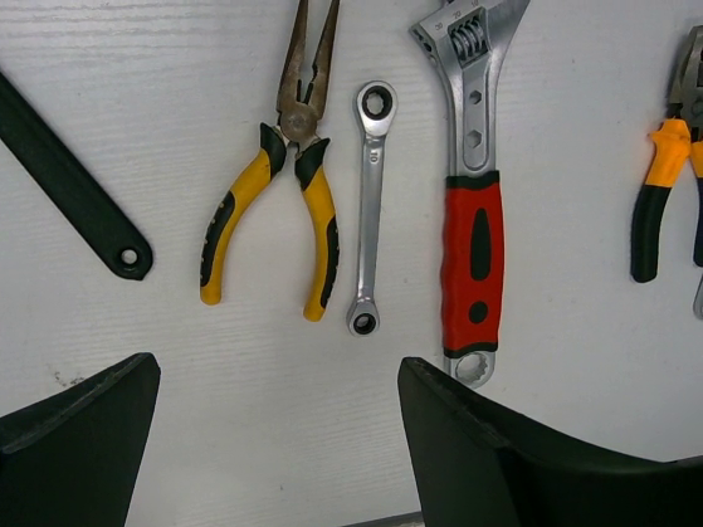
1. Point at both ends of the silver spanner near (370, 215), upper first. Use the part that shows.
(378, 82) and (363, 336)
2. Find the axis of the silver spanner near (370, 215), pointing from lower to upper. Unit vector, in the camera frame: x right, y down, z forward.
x=0.04, y=-0.97, z=-0.25
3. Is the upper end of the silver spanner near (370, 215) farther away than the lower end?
no
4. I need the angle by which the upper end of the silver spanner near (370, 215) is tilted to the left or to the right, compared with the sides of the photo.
3 degrees to the right
